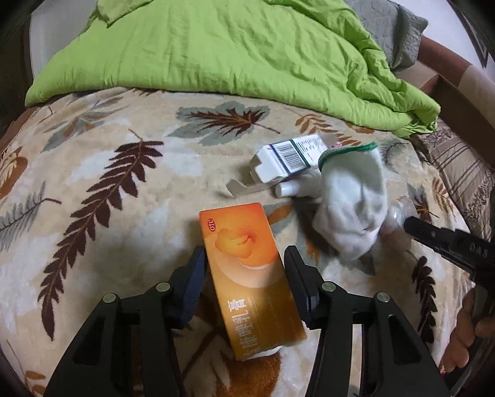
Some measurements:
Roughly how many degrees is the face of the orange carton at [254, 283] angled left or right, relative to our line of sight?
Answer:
right by 10°
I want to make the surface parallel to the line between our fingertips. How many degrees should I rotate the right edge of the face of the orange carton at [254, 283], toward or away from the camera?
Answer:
turn it toward the camera by 7°
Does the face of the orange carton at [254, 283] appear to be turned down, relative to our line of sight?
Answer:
nope
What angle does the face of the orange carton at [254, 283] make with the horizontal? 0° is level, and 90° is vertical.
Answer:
4°
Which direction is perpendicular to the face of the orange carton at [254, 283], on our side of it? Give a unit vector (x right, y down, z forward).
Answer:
x=0.13, y=-0.56, z=-0.82
